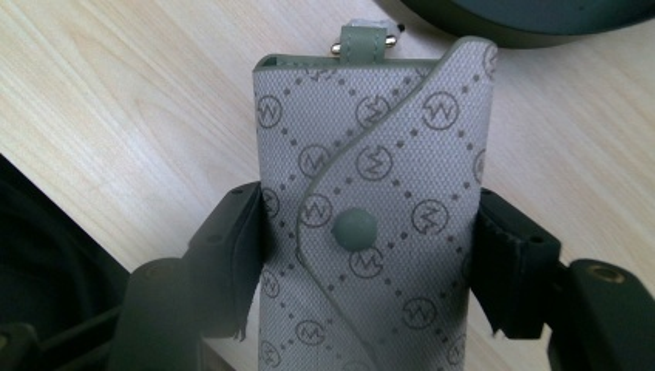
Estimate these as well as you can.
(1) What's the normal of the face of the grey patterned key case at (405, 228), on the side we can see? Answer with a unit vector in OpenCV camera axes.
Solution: [-0.08, 0.22, -0.97]
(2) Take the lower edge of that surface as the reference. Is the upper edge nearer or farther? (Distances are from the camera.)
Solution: Nearer
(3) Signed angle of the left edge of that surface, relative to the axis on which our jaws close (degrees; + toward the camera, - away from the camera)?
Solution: -5
